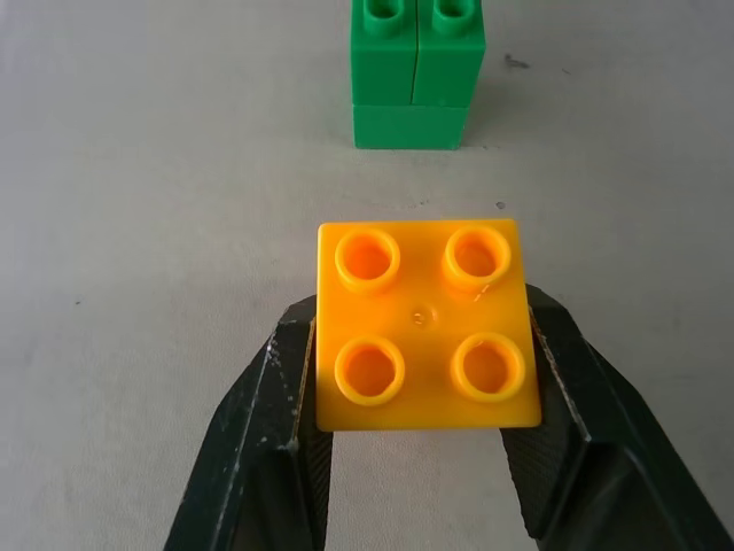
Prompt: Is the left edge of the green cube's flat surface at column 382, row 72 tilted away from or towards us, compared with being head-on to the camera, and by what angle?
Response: 1° towards us

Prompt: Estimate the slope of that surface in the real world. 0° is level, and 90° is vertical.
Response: 85°

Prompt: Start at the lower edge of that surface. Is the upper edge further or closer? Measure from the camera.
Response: closer

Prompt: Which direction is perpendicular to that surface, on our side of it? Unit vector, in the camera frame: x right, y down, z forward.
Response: [0.00, 0.92, -0.40]

